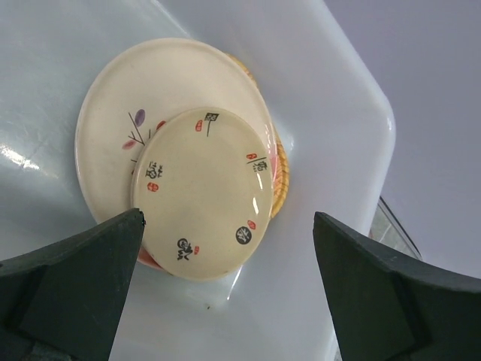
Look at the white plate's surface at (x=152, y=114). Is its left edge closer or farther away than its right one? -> closer
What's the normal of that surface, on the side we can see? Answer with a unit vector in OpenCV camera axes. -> (0.64, 0.00, -0.77)
